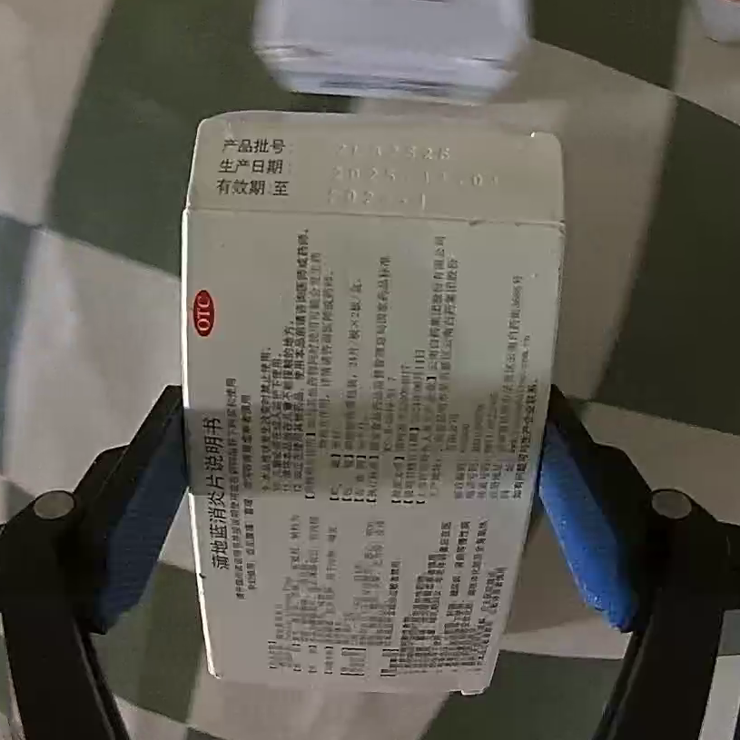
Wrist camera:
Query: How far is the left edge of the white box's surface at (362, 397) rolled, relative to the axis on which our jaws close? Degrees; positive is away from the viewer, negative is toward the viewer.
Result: 4
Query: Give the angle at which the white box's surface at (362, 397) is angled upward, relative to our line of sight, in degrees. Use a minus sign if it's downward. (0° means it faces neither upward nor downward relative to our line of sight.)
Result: -17
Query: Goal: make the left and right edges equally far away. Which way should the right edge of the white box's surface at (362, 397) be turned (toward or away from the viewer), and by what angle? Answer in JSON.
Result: {"turn": "away", "degrees": 3}
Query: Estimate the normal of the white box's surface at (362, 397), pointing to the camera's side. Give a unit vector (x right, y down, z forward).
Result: x=-0.04, y=0.25, z=-0.97
